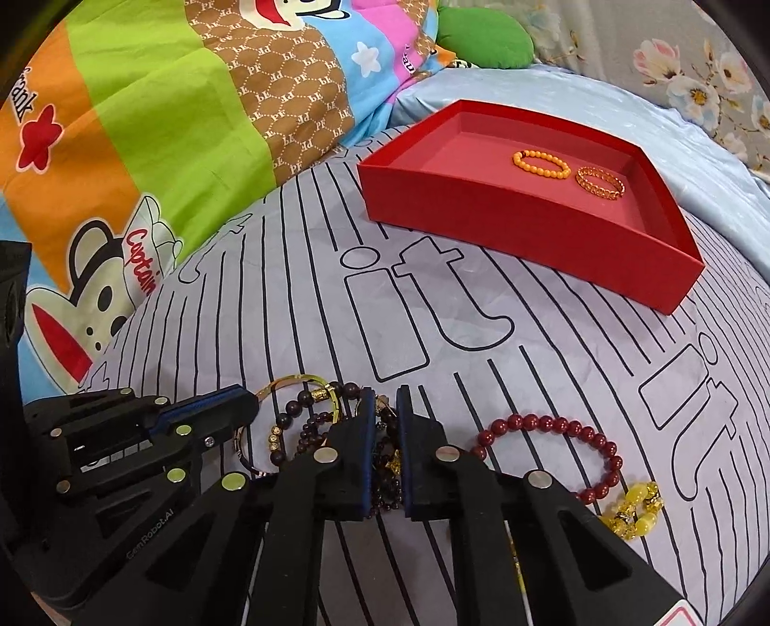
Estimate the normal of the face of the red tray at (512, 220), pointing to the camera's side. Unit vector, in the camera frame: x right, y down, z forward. [-0.47, 0.75, -0.46]
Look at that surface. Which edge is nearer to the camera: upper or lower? upper
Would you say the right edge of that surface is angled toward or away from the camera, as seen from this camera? toward
